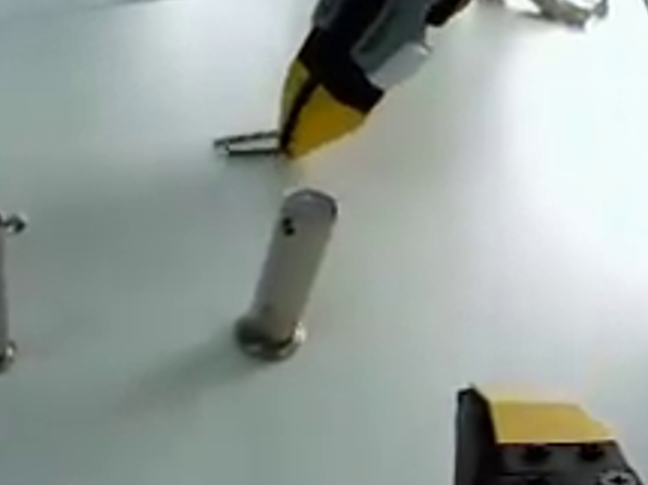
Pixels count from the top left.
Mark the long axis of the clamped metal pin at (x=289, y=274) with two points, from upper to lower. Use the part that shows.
(x=315, y=189) and (x=259, y=357)

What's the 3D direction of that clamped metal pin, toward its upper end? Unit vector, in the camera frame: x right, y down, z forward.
x=0.26, y=-0.76, z=-0.60

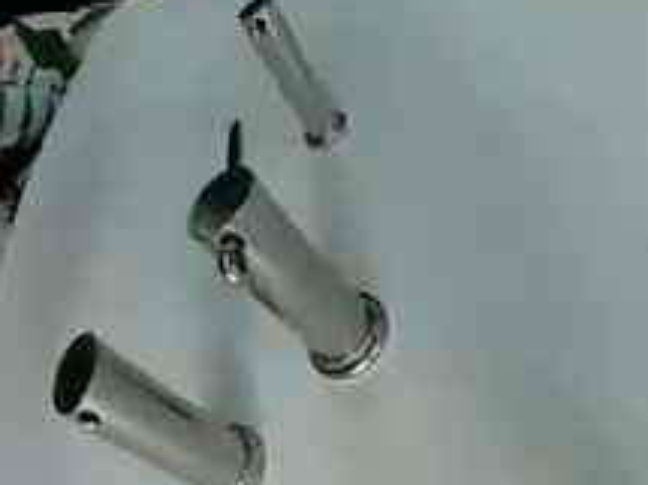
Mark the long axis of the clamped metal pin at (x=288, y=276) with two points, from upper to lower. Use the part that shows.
(x=208, y=187) and (x=374, y=361)

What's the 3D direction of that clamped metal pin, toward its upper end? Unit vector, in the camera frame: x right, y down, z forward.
x=-0.49, y=-0.56, z=-0.67

